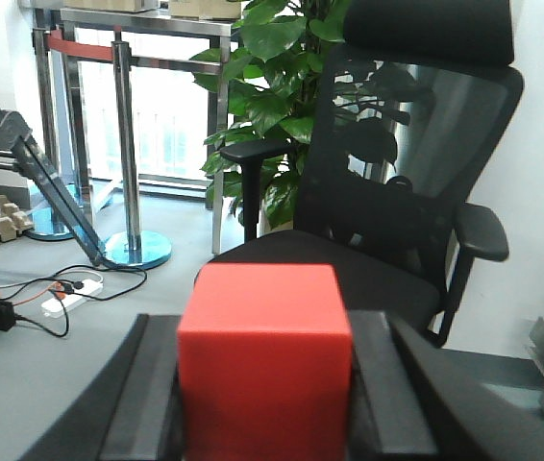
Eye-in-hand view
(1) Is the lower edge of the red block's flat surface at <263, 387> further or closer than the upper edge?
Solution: Further
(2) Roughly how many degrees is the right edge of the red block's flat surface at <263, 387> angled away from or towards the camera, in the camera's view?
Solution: 0 degrees
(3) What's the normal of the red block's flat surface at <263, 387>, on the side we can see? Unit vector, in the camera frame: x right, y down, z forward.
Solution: x=0.02, y=0.38, z=-0.92
